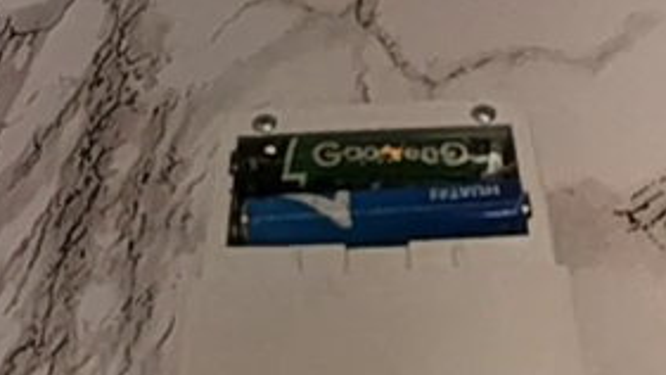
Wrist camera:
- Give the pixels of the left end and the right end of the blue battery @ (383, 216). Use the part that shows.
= (239, 223) and (527, 207)
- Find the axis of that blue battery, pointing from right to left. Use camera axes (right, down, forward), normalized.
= x=-1.00, y=0.06, z=0.07
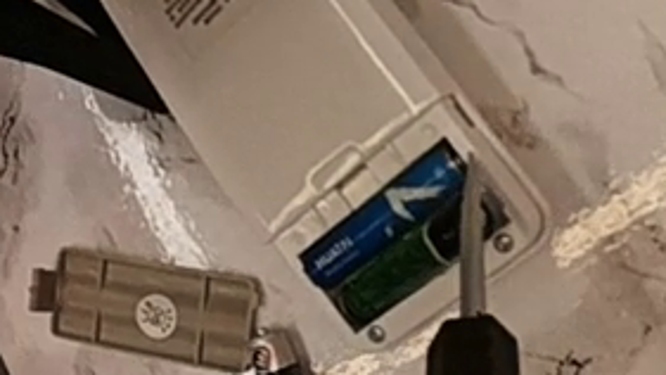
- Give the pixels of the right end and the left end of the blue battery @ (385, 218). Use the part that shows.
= (461, 160) and (308, 276)
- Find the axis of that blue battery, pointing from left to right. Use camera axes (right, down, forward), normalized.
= x=0.71, y=-0.56, z=-0.42
